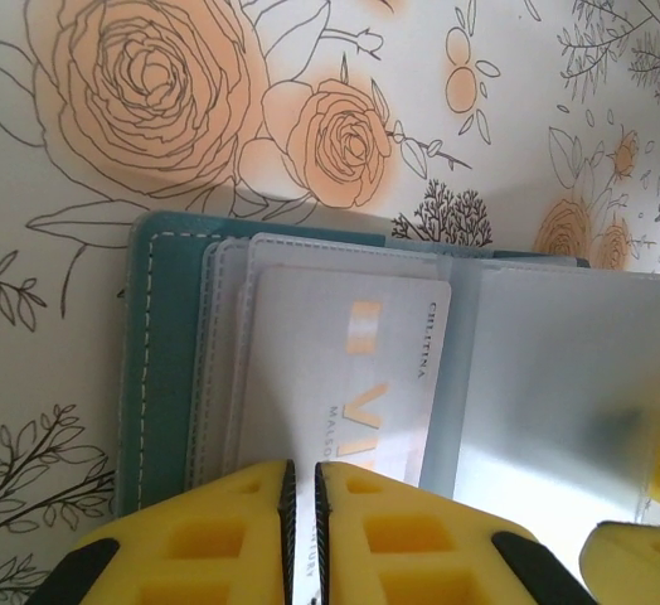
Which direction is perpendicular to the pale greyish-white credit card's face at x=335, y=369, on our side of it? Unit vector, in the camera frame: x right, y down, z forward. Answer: [0.60, 0.19, -0.77]
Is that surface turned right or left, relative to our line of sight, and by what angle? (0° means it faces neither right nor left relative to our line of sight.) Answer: Right by 40 deg
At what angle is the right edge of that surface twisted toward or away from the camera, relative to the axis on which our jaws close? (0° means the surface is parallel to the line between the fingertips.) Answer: Away from the camera by 34 deg
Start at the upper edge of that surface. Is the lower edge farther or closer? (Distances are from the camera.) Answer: Farther
